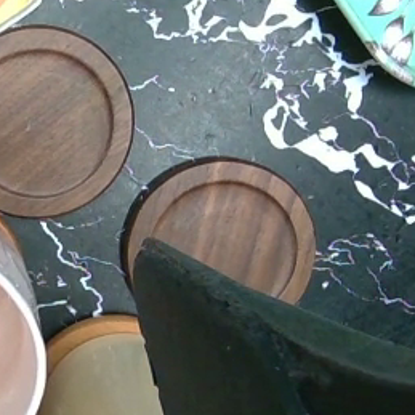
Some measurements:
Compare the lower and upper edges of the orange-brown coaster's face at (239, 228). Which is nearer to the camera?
the upper edge
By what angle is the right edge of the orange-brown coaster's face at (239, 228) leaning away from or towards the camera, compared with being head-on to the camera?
away from the camera by 21°
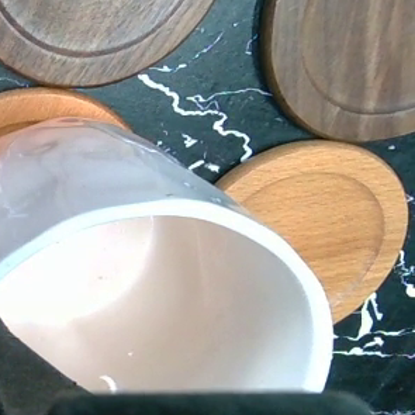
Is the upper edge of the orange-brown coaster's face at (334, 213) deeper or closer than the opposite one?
closer
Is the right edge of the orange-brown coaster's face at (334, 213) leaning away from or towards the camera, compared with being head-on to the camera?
away from the camera
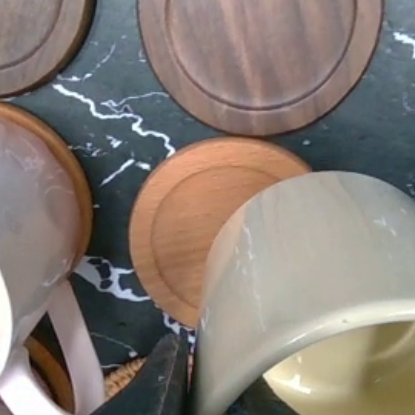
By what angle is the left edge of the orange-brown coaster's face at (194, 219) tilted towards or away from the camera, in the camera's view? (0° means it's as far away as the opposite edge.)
away from the camera by 7°
